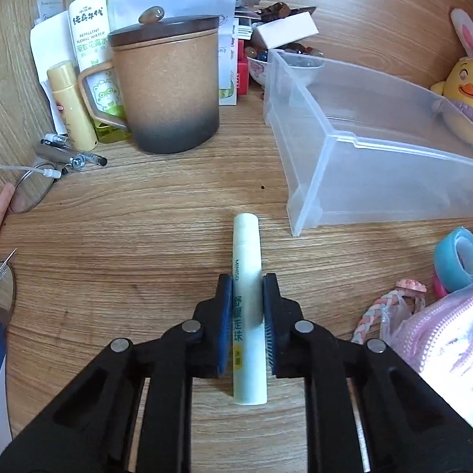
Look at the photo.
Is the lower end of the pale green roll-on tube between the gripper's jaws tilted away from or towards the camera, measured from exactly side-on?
towards
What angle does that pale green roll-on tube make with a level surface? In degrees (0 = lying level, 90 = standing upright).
3 degrees
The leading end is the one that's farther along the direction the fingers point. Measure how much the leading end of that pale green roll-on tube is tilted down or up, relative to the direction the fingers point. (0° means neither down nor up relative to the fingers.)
37 degrees up
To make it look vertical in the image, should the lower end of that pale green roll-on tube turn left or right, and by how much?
turn it 1 degree left
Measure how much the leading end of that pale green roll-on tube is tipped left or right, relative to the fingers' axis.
1 degree left
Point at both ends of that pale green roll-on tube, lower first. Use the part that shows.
column 250, row 404 and column 246, row 213
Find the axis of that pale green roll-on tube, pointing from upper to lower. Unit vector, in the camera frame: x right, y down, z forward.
x=-0.01, y=0.82, z=-0.57
